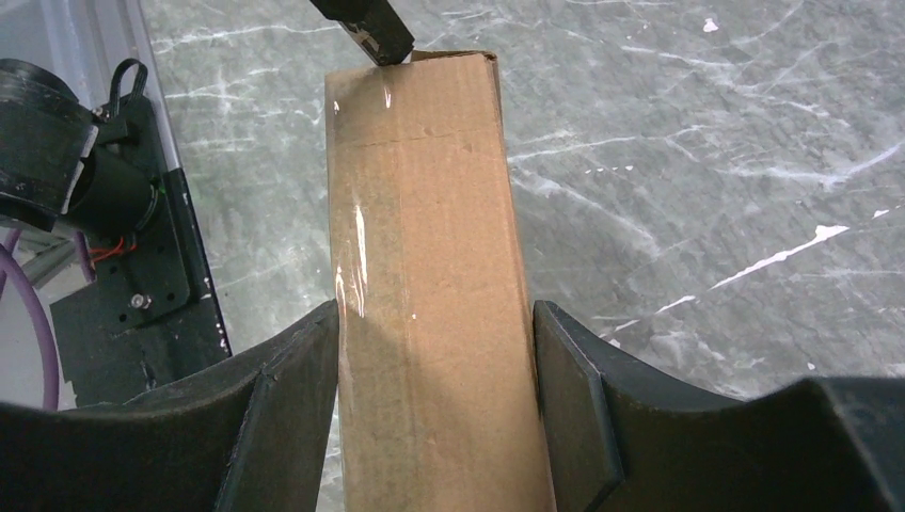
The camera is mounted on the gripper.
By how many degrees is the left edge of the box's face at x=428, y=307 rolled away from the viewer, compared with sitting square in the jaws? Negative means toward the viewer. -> -1
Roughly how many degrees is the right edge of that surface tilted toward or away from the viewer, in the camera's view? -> 4 deg toward
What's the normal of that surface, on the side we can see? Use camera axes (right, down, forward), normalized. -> x=-0.01, y=-0.21, z=-0.98
